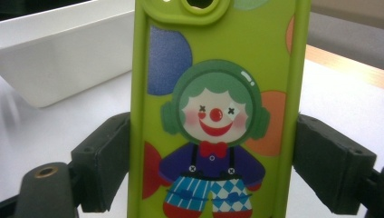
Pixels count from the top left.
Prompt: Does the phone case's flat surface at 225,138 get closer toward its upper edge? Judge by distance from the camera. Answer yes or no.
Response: yes

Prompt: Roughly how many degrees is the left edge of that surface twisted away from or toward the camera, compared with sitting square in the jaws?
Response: 0°

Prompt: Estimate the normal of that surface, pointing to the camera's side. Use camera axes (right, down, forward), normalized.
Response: [0.01, 0.15, -0.99]

